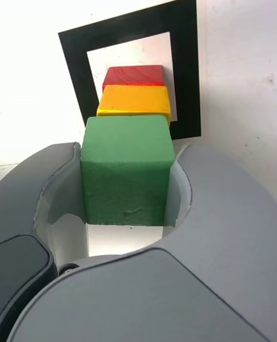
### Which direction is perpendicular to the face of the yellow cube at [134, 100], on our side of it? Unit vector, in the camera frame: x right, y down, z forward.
x=0.05, y=-0.78, z=-0.62

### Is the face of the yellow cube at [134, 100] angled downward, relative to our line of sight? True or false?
False

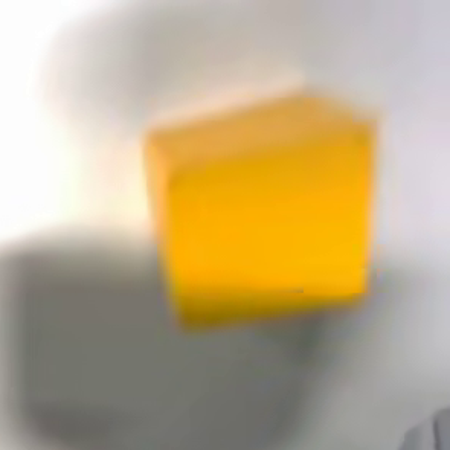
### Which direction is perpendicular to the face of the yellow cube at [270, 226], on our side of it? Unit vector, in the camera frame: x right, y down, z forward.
x=0.19, y=0.36, z=-0.91

